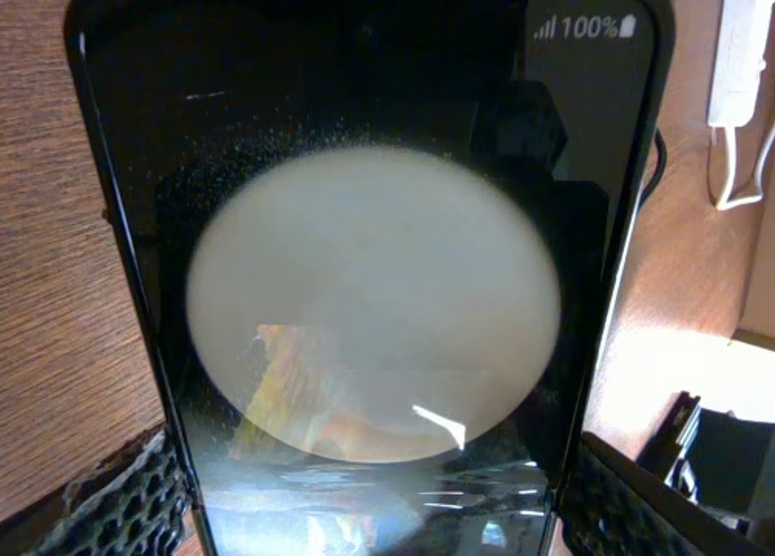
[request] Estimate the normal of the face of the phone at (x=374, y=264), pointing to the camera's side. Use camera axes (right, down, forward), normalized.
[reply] [-0.01, 0.40, -0.92]
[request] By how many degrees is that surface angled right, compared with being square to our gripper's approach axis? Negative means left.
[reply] -1
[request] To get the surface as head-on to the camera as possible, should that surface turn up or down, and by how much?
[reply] Turn it 22° up
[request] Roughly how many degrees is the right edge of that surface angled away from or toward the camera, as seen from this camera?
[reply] 2° toward
